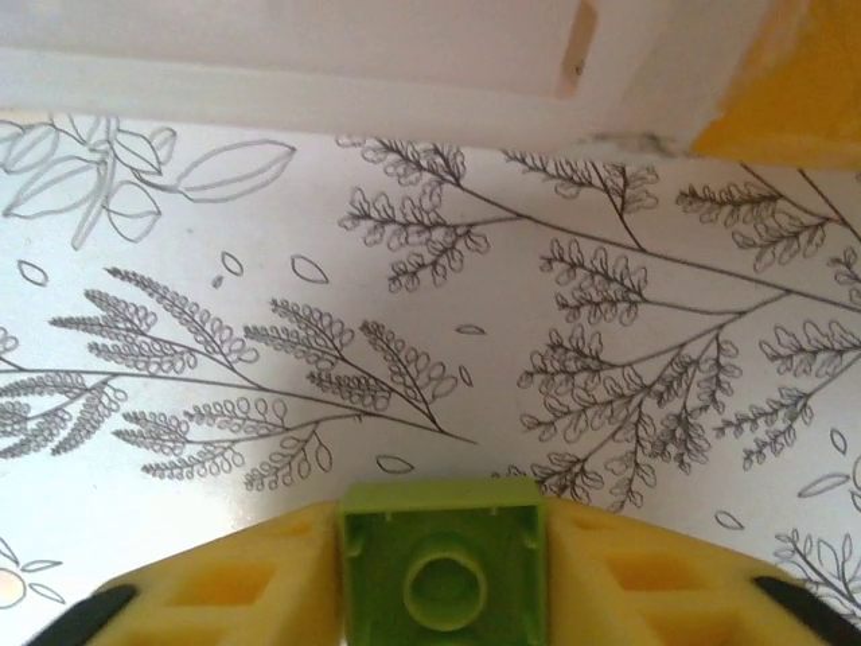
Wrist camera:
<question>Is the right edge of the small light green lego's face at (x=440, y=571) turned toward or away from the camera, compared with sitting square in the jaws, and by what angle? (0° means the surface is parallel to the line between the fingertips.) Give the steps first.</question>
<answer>Normal (right, down, forward): (0.01, -0.01, -1.00)
Line between the fingertips: (1.00, -0.02, -0.01)
Result: 1° away from the camera.</answer>
